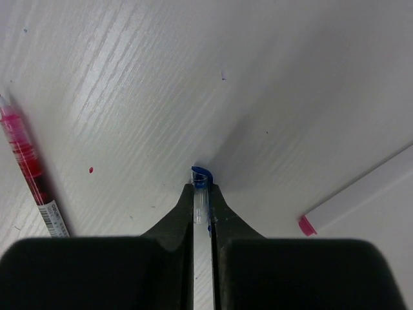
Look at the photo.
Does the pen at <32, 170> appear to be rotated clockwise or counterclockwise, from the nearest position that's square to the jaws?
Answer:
counterclockwise
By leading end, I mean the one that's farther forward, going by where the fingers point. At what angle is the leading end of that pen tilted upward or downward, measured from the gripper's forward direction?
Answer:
60 degrees upward
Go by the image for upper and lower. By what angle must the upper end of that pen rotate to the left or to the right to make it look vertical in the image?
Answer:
turn it 22 degrees to the right
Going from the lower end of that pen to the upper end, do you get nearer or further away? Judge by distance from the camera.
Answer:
nearer
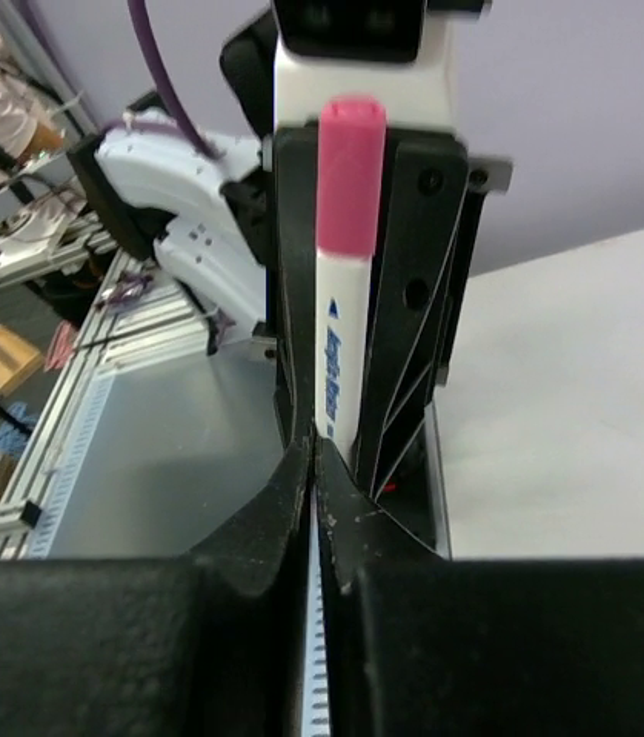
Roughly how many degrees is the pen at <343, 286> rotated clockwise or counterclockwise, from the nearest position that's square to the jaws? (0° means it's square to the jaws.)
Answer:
1 degree clockwise
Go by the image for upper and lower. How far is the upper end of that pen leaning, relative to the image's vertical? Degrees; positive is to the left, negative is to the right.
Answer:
-3
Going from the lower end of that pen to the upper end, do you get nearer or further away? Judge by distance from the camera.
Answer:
nearer
